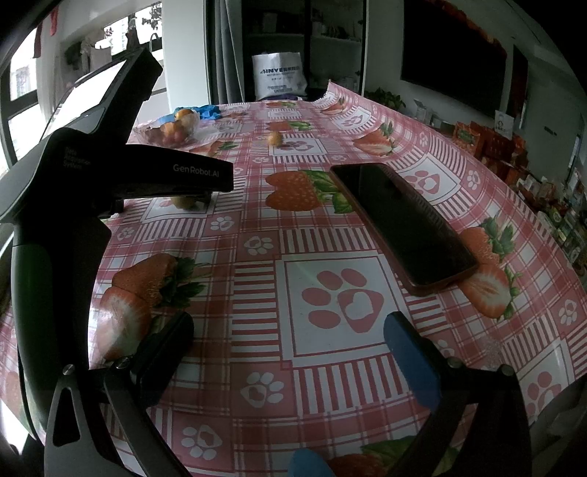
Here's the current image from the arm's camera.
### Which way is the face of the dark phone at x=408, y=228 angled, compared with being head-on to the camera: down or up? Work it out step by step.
Normal (right, down, forward): (-0.04, -0.72, -0.70)
Result: Up

